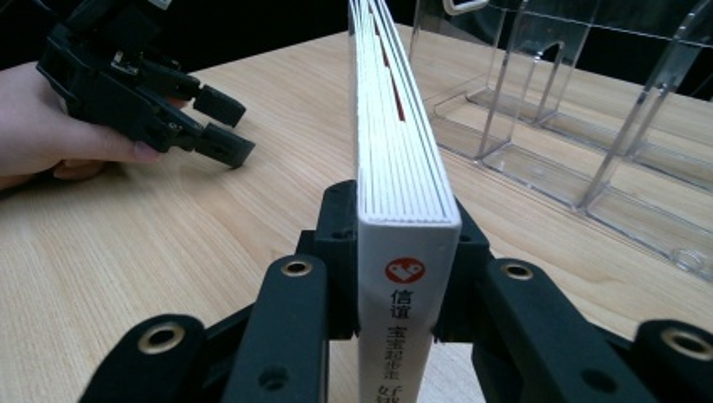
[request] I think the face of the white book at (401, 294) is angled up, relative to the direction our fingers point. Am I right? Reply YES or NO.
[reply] NO
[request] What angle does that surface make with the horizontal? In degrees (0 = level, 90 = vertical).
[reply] 84 degrees.
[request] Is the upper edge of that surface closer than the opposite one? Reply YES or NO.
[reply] YES
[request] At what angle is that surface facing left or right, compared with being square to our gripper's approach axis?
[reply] 0 degrees.
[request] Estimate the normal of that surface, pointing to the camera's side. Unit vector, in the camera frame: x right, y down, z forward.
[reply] [0.00, 0.56, -0.83]
